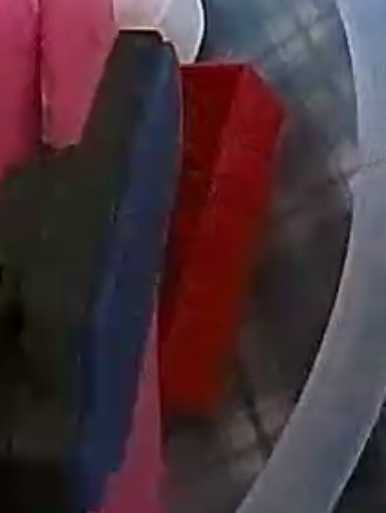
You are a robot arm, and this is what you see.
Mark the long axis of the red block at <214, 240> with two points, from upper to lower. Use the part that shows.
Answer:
<245, 64> and <184, 416>
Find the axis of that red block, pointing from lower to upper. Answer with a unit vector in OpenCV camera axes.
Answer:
[0.17, -0.92, 0.36]
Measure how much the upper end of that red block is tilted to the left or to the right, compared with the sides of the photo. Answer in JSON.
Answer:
{"direction": "right", "degrees": 10}
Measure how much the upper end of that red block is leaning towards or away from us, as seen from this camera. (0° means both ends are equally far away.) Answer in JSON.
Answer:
{"direction": "away", "degrees": 23}
